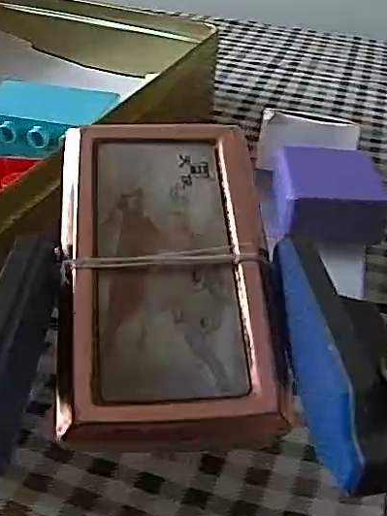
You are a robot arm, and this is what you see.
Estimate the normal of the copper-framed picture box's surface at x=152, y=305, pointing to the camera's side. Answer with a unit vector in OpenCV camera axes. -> (0.06, -0.45, -0.89)
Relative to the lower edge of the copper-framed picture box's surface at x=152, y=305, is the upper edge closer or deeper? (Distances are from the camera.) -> deeper
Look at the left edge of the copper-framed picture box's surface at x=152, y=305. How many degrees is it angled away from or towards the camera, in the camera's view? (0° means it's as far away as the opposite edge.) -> 0°
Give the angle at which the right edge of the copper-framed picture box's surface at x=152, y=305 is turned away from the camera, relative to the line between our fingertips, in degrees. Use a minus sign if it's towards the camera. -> 0
